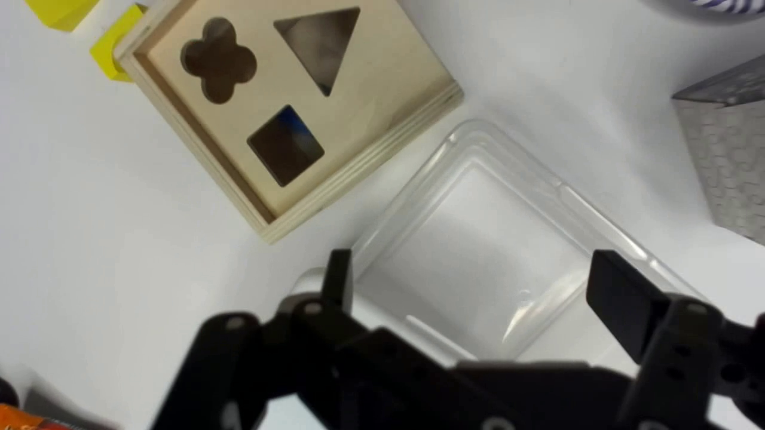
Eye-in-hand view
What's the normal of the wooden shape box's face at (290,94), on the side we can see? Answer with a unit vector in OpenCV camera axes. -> (-0.18, 0.25, -0.95)
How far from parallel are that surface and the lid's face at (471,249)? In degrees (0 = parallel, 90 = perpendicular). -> 1°
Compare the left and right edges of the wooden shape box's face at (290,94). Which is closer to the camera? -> right
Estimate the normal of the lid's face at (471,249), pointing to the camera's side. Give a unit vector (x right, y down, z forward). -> (-0.17, 0.24, -0.96)
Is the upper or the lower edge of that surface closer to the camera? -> upper
